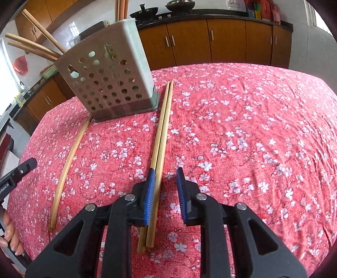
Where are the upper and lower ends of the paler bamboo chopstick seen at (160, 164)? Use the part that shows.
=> (172, 80) and (149, 247)
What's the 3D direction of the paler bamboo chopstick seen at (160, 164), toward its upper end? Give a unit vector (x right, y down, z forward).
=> [0.09, -0.80, 0.60]
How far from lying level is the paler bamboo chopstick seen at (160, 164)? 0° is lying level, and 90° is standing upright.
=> 0 degrees
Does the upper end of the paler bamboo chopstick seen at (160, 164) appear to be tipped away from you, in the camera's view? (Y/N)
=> Y
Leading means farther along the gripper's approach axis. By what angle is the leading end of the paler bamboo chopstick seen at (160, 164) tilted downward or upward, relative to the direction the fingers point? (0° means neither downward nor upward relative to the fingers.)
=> 38 degrees upward
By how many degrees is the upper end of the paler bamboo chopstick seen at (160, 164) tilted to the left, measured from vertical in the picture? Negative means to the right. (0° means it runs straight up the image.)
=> -8
